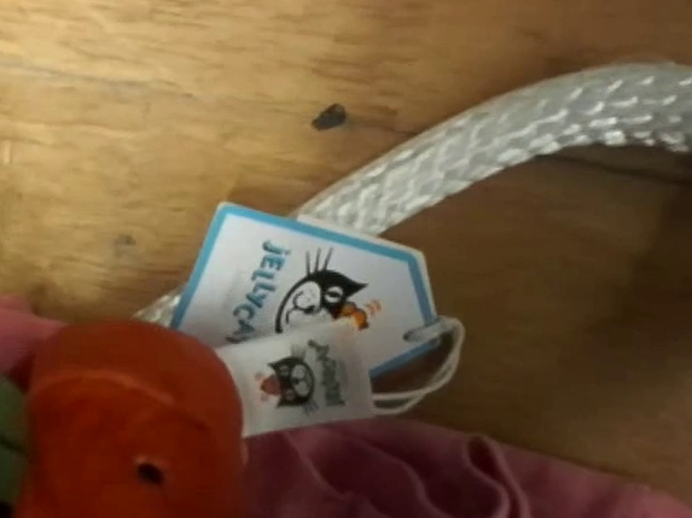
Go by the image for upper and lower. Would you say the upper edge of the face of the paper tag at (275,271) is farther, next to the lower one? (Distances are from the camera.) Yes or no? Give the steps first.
Normal (right, down, forward): x=0.32, y=0.28, z=-0.90
Result: no
